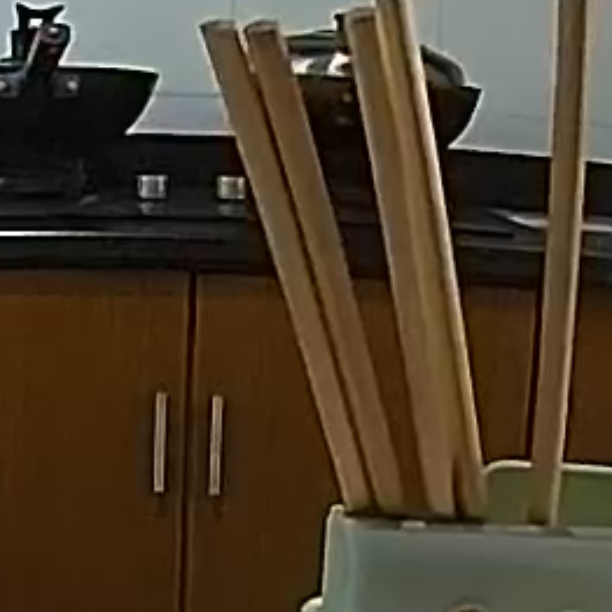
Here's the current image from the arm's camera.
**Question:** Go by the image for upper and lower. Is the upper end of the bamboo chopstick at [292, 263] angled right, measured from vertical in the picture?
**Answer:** Nope.

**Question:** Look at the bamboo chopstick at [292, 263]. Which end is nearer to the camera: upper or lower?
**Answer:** Upper.

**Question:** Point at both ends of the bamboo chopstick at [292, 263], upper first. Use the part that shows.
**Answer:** [219, 17] and [360, 511]

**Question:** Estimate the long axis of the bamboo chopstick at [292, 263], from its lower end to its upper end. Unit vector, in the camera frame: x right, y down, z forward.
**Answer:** x=-0.23, y=-0.85, z=-0.47

